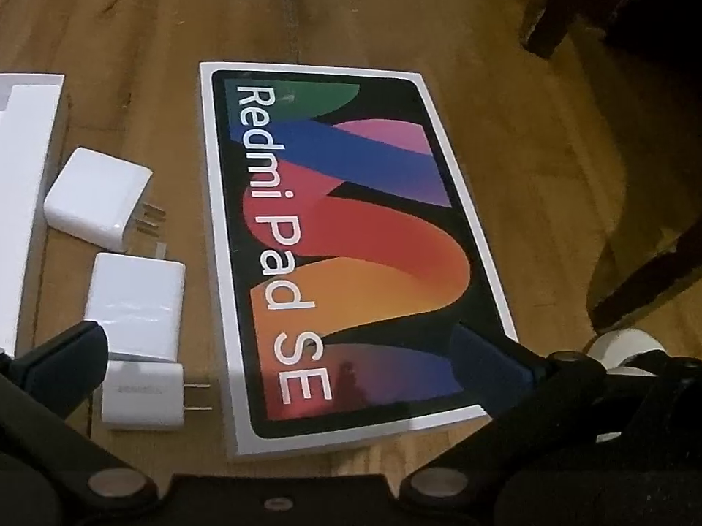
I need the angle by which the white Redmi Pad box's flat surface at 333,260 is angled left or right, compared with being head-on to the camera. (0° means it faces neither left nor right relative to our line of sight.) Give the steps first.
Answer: Normal (right, down, forward): (0.31, -0.43, -0.85)
Result: 18 deg right
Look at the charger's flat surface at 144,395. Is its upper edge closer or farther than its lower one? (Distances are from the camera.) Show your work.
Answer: Normal (right, down, forward): (0.11, -0.37, -0.92)
Result: Farther
